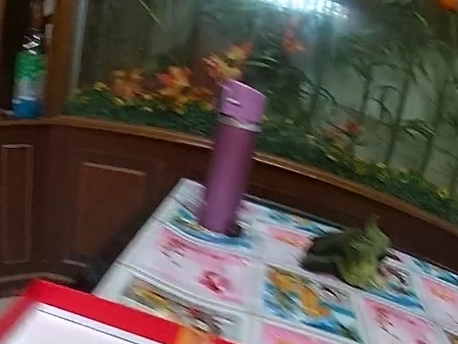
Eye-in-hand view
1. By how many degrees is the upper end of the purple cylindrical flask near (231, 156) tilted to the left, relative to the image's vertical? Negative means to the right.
-12
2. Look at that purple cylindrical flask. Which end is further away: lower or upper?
The lower end.
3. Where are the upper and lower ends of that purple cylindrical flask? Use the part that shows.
(246, 82) and (215, 231)
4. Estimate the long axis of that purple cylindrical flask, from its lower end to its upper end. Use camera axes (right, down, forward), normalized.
x=0.21, y=-0.95, z=-0.24
